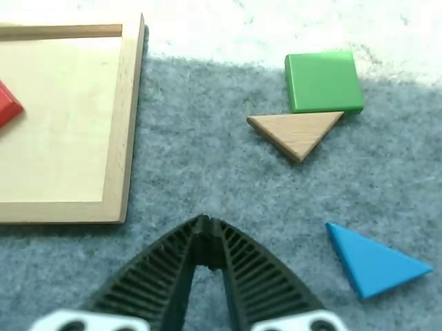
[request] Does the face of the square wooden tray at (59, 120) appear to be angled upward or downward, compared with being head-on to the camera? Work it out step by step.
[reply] Normal (right, down, forward): (-0.05, -0.29, -0.96)
Result: Up
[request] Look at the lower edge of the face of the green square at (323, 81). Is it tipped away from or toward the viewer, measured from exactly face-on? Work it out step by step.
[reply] Normal (right, down, forward): (-0.06, -0.29, -0.95)
Result: Toward
